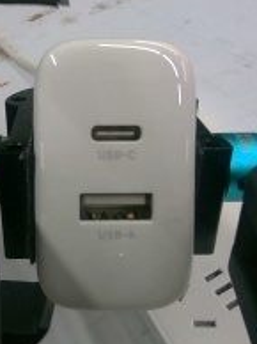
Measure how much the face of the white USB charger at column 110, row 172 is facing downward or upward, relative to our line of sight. 11 degrees down
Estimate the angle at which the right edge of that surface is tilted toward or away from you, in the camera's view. 6 degrees away
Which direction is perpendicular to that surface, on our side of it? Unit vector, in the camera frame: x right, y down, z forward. [0.14, 0.19, -0.97]
